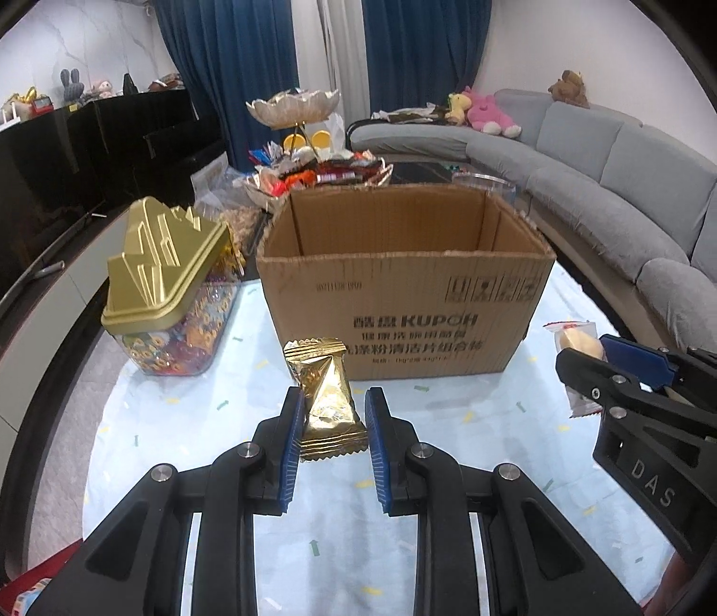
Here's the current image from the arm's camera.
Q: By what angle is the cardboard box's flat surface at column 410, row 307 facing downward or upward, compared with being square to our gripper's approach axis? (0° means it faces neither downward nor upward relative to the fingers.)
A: 31 deg downward
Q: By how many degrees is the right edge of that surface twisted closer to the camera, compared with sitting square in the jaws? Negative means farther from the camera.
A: 3
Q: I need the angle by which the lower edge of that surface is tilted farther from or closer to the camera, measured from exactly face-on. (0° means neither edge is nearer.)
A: 43 deg farther from the camera
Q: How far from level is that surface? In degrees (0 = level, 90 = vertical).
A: 89 deg
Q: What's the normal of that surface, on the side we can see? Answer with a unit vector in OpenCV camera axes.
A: (0.01, 0.68, -0.73)
